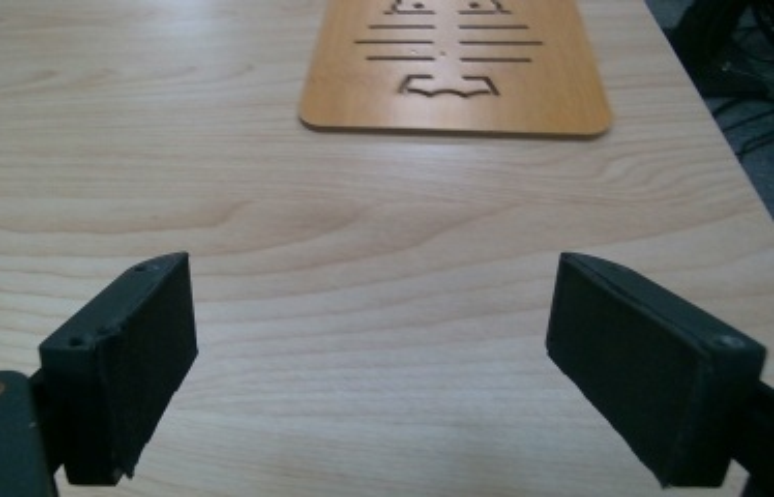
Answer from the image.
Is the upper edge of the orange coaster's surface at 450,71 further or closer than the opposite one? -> further
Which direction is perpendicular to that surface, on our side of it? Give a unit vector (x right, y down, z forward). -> x=0.02, y=-0.56, z=-0.83
